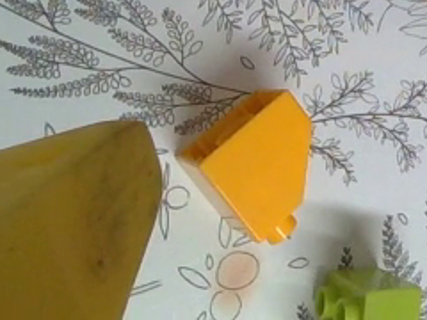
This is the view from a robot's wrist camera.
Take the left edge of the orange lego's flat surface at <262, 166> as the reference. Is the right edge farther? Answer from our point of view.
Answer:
yep
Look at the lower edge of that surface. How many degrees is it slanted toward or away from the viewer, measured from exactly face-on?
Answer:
away by 6 degrees
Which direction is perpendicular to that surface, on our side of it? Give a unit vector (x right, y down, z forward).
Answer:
x=0.23, y=0.10, z=-0.97
